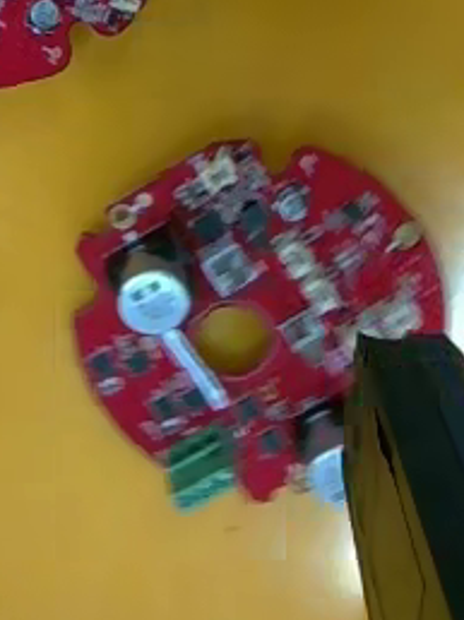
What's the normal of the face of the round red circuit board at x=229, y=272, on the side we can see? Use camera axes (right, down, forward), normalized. x=0.07, y=0.50, z=-0.86
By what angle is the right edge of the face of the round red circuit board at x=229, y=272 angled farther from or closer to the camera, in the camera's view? 4° farther
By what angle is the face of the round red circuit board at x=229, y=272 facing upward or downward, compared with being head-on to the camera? 28° down
